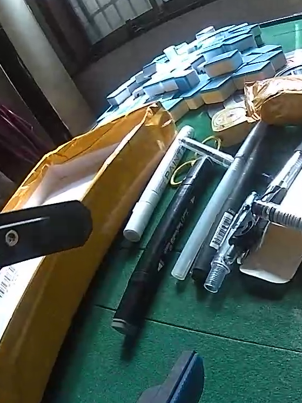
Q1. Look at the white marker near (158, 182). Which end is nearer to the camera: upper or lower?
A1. the lower end

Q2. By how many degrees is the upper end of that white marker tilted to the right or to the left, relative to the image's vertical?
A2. 27 degrees to the right

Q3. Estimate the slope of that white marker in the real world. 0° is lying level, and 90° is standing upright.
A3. 1 degree

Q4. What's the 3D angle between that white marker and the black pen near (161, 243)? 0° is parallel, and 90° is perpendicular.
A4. 6 degrees

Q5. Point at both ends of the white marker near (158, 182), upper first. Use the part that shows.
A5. (189, 126) and (130, 241)

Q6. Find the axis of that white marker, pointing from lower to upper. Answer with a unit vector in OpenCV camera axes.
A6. (0.34, -0.70, 0.63)

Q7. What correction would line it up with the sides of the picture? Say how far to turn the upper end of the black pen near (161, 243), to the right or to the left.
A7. turn it 26 degrees to the left

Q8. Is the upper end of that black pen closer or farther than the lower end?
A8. farther

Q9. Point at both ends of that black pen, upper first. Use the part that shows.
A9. (207, 157) and (121, 332)

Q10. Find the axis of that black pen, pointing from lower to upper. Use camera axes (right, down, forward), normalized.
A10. (0.43, -0.71, 0.56)

